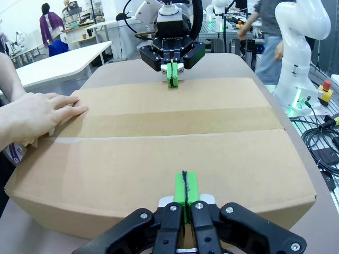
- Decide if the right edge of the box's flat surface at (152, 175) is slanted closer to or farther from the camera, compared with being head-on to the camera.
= Closer
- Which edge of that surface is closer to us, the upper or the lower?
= Lower
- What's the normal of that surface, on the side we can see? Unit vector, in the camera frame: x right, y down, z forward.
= [-0.10, -0.81, -0.58]
